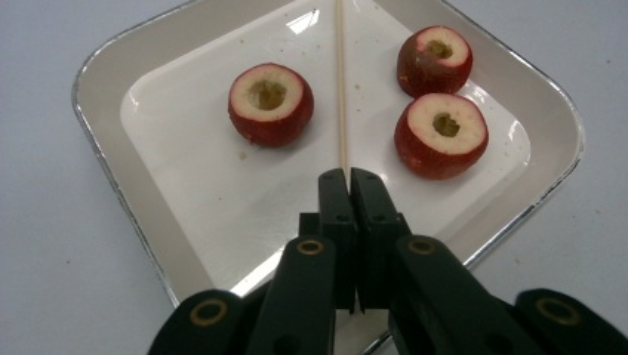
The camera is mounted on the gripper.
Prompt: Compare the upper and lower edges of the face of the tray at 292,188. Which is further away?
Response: Upper.

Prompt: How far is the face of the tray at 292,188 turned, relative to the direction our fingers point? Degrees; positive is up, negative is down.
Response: 42

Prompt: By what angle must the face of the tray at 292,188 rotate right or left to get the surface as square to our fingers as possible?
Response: Turn it right by 1 deg.

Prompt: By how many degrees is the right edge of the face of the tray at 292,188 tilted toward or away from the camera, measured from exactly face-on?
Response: Toward by 4 deg.

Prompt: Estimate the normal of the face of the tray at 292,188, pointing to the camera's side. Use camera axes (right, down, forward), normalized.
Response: (-0.01, -0.42, -0.91)

